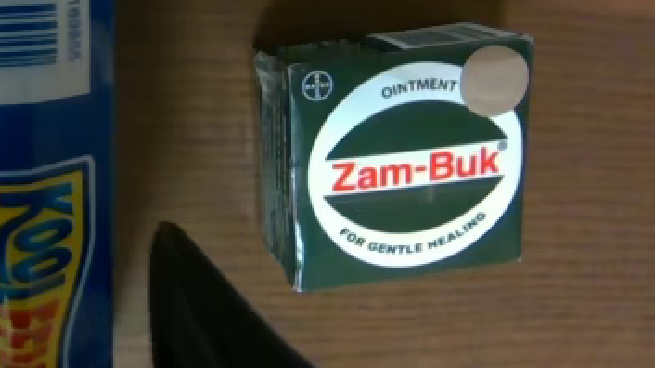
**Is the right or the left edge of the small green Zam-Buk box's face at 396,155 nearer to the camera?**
left

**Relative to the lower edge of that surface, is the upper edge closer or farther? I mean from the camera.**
closer

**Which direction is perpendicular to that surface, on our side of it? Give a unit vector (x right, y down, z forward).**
[0.40, 0.37, -0.84]

